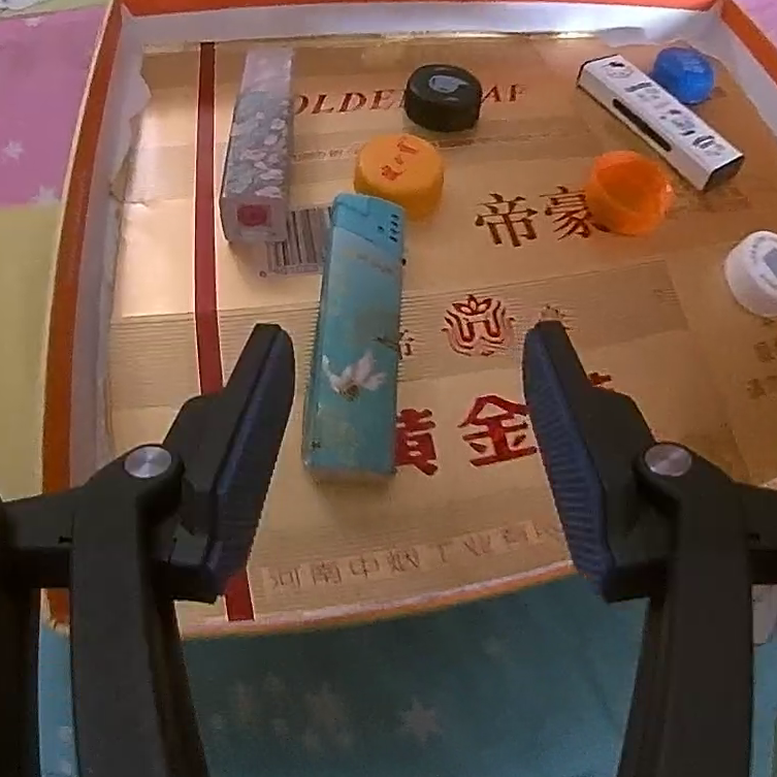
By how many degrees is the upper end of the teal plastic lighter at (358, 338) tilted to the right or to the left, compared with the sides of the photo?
To the right by 5°
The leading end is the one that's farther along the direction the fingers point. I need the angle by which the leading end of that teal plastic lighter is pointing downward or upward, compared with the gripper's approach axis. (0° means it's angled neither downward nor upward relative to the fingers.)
Upward by 39°
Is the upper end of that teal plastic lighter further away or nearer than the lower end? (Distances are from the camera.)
Further away
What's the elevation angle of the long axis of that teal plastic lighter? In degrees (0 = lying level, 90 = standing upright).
8°
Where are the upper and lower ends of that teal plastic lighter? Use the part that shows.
(370, 195) and (347, 480)
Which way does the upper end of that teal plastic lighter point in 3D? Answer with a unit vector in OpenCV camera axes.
[0.06, -0.96, 0.29]
